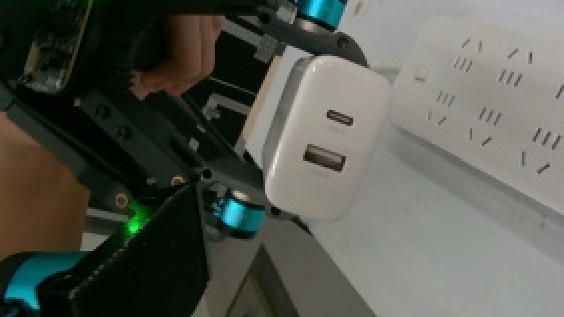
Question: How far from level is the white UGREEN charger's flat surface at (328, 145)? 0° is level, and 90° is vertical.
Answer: 67 degrees

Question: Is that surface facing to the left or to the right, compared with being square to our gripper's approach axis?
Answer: right

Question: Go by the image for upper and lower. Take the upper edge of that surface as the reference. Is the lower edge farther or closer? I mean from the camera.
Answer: farther

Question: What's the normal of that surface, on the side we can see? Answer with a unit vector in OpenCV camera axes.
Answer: (-0.02, 0.19, -0.98)

